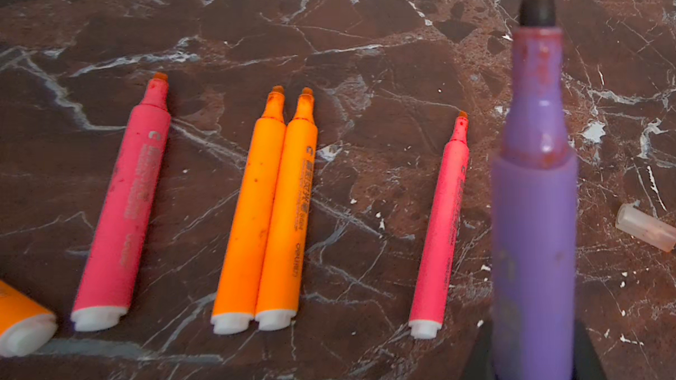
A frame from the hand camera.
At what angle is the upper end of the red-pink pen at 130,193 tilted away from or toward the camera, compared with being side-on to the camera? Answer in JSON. {"direction": "away", "degrees": 26}
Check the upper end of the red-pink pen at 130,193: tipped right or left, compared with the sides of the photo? Right.
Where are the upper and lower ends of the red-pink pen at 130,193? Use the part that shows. 160,72 and 97,330
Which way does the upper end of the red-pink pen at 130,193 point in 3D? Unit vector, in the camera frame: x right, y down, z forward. x=-0.05, y=-0.90, z=0.43
